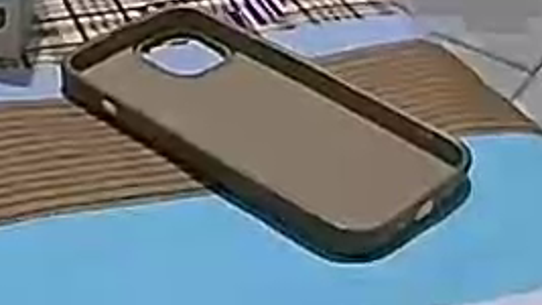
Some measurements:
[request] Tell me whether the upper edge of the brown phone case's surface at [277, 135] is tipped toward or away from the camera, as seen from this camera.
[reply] away
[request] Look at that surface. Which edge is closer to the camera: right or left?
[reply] left
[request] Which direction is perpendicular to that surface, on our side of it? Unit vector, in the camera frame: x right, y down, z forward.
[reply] (0.12, -0.84, -0.52)
